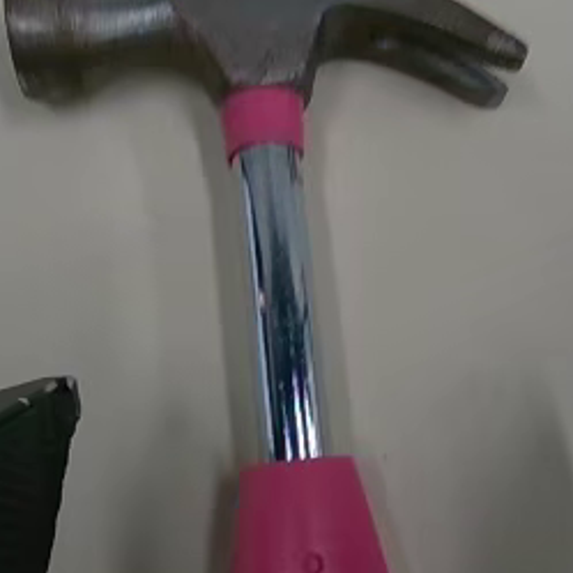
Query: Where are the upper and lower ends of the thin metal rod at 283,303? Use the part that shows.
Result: 270,145 and 295,459
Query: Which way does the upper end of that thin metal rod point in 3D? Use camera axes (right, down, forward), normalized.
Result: x=-0.08, y=-0.96, z=0.26
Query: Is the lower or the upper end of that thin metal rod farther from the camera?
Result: Upper.
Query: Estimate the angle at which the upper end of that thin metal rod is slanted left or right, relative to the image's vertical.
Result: Left by 4°.
